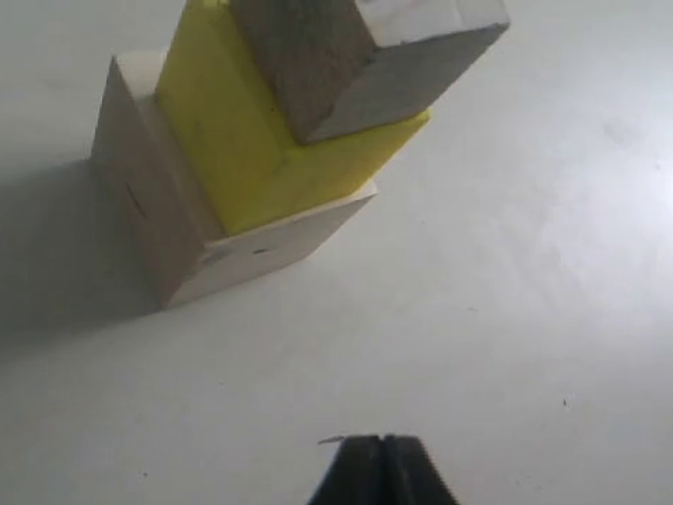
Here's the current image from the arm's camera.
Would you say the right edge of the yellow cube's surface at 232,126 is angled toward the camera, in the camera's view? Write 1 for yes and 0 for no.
1
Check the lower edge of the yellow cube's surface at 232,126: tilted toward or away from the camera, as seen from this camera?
away
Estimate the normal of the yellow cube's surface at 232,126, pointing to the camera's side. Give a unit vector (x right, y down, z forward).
(-0.78, 0.33, -0.54)
